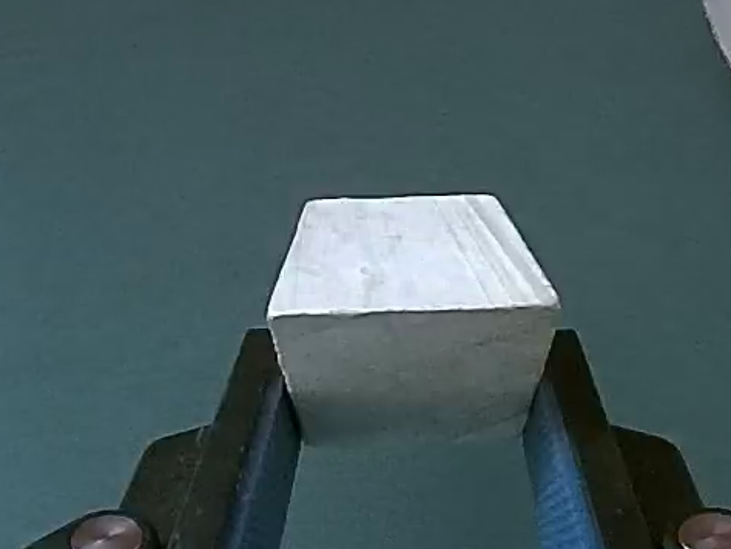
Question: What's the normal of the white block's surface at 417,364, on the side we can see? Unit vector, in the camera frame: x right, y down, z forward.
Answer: (0.01, 0.61, -0.79)

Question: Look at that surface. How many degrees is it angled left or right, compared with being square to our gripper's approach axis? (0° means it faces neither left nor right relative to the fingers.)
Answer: Right by 3 degrees.

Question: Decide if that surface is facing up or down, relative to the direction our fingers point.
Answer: Down.

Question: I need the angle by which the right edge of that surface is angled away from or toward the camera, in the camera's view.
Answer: Away by 4 degrees.

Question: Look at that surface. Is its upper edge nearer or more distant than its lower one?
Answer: Nearer.

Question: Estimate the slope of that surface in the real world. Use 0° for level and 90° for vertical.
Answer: 71 degrees.

